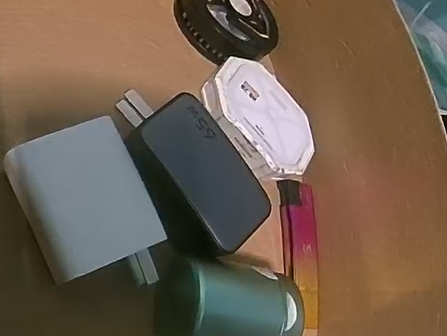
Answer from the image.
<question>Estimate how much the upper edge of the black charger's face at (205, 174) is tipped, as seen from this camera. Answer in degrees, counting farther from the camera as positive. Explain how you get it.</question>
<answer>Normal (right, down, forward): (0.52, -0.27, -0.81)
Result: 17</answer>
